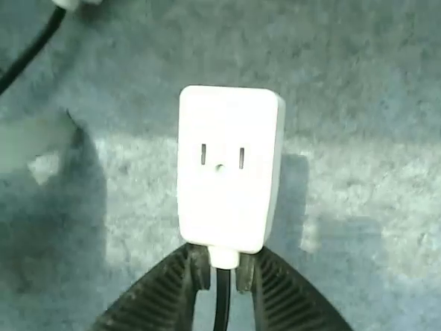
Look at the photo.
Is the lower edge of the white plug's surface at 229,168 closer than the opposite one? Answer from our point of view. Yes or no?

No.

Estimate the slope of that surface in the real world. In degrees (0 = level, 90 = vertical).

10 degrees.

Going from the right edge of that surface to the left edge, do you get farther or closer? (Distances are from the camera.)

Farther.

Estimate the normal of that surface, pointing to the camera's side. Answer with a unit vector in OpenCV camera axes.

[-0.26, 0.14, -0.96]

